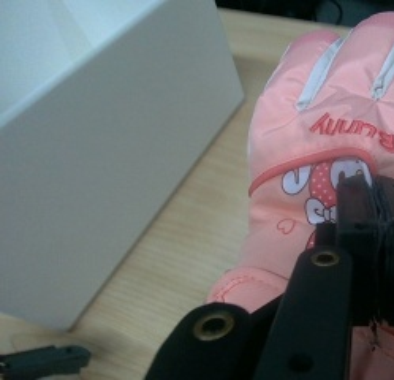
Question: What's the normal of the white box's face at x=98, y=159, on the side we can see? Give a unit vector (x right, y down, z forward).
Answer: x=0.78, y=0.26, z=-0.57

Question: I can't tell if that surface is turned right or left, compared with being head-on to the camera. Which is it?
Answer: Right.

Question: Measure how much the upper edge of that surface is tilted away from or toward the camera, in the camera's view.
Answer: 17° toward.

